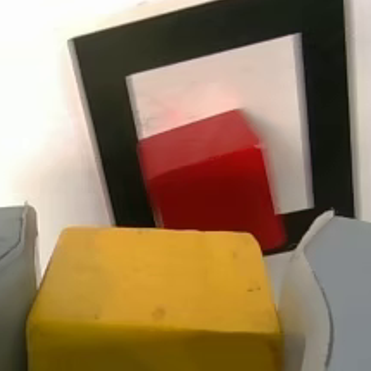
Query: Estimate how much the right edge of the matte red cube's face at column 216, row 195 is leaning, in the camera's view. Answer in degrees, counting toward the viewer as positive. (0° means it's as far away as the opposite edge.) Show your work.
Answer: Normal (right, down, forward): (0.12, 0.35, -0.93)
Result: -10
